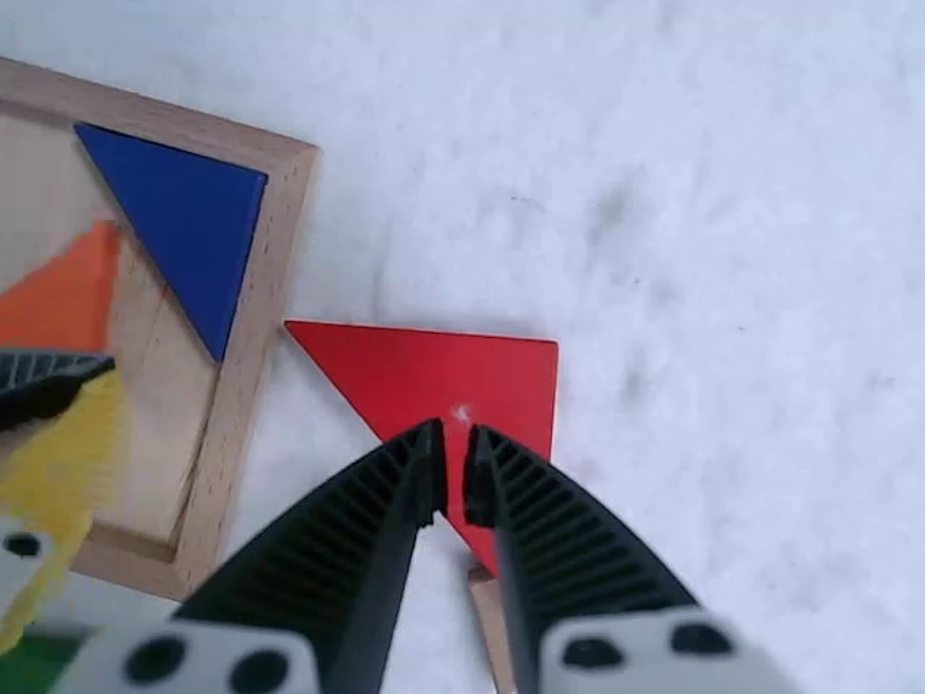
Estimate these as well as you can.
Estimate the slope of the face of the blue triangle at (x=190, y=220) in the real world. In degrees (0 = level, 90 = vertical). 1 degree
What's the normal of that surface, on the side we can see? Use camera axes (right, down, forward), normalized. x=0.01, y=0.07, z=-1.00
